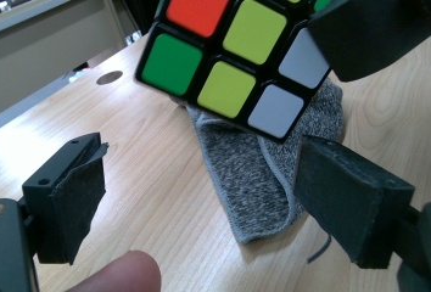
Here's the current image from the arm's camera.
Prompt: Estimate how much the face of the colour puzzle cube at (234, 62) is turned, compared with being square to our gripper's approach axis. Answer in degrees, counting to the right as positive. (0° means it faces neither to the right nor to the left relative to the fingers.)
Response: -8

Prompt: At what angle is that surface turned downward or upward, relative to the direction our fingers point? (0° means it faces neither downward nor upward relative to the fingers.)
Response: Downward by 7°.

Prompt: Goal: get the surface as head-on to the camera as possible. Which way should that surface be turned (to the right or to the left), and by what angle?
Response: Turn it to the left by 5°.

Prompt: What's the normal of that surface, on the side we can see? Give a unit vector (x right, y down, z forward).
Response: [0.01, 0.41, -0.91]

